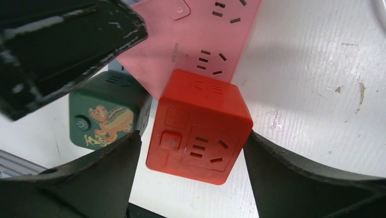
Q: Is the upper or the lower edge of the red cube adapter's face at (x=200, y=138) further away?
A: lower
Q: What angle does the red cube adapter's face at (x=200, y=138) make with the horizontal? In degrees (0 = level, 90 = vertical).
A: 20 degrees
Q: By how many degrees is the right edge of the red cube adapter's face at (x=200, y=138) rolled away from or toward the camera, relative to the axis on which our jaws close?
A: 1 degree toward
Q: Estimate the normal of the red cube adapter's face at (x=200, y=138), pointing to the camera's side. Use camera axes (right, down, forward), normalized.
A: x=-0.02, y=0.41, z=-0.91
